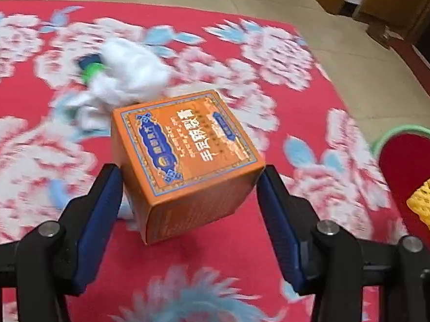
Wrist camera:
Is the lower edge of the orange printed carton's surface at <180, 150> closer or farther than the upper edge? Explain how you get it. Normal (right, down, forward): [0.21, -0.48, -0.85]
Result: Closer.
